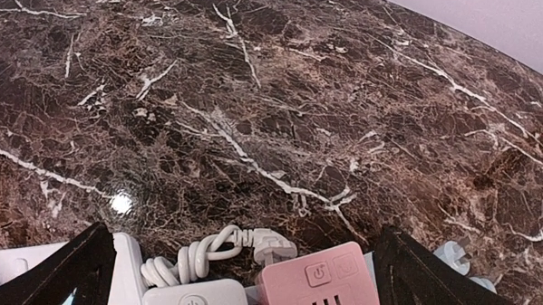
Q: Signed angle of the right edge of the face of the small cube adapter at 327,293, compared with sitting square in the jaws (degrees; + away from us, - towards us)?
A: 3
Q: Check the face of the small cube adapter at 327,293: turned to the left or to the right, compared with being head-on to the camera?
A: Right
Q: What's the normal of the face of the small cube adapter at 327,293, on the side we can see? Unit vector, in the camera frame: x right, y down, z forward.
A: x=0.11, y=-0.49, z=-0.87
